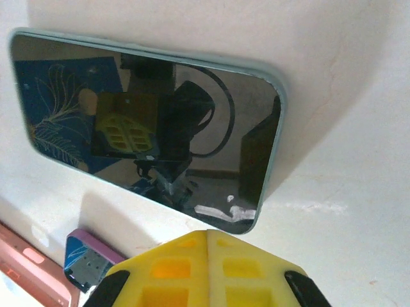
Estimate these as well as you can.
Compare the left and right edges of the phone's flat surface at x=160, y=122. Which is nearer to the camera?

Right

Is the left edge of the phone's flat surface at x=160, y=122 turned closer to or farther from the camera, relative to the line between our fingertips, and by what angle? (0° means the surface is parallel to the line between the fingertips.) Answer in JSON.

{"direction": "farther", "degrees": 22}

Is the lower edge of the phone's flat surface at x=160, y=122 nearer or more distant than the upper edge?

More distant

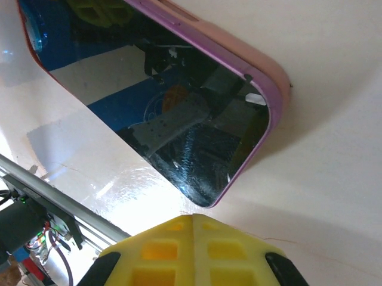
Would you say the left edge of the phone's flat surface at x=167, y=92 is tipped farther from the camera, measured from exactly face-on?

Yep

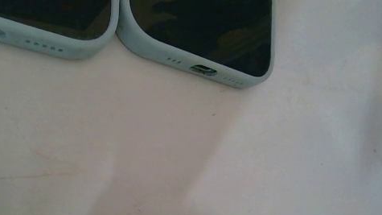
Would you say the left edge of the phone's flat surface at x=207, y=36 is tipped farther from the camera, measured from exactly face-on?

Nope

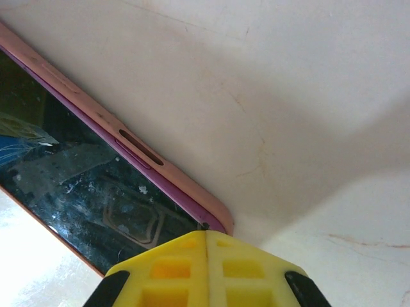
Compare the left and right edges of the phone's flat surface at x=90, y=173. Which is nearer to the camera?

Right

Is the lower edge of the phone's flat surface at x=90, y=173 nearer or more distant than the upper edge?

More distant

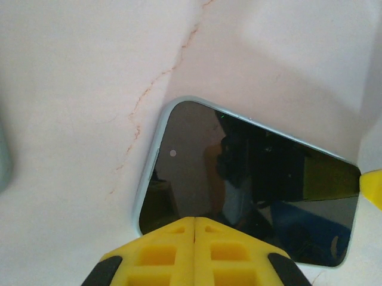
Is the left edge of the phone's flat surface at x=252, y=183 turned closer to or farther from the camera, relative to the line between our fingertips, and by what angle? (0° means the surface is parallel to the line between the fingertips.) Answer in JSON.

{"direction": "closer", "degrees": 22}

